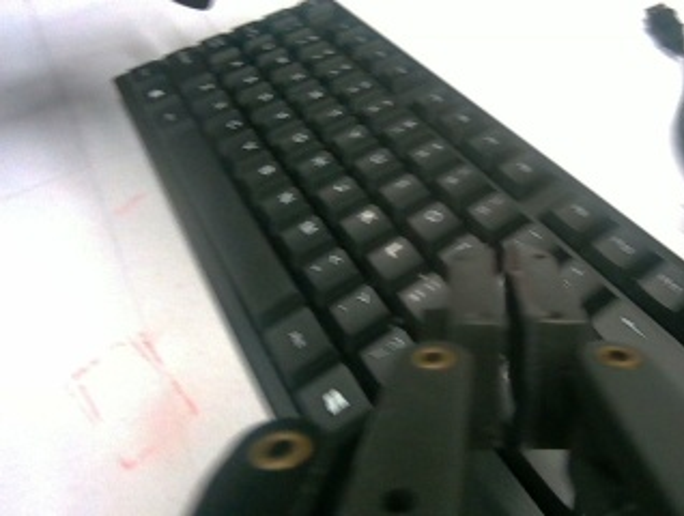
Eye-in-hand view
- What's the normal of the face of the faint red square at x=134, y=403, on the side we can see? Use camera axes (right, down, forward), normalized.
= x=-0.23, y=-0.60, z=-0.76
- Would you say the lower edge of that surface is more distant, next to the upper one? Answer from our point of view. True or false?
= False
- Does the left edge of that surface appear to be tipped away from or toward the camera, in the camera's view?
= Away
